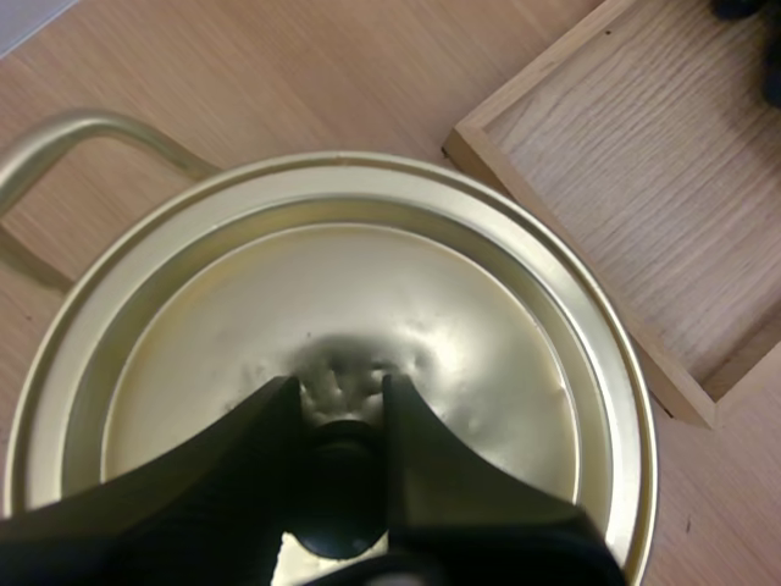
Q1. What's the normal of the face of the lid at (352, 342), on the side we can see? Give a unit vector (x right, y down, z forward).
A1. x=0.04, y=-0.02, z=-1.00

